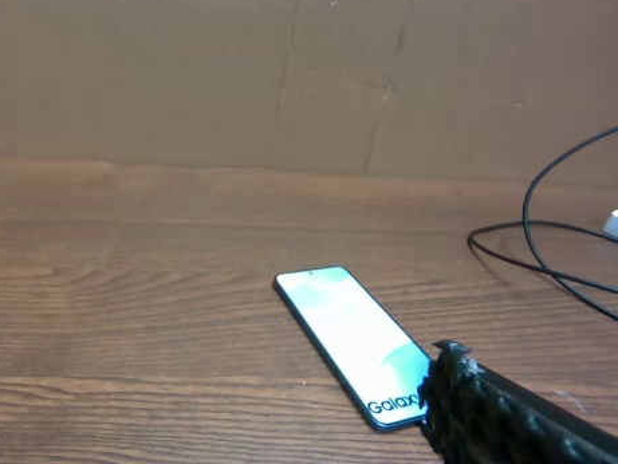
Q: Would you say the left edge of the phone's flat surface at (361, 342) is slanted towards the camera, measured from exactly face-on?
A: yes
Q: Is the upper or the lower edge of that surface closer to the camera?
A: lower
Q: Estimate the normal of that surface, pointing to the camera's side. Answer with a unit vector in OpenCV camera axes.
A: (0.19, -0.84, -0.50)
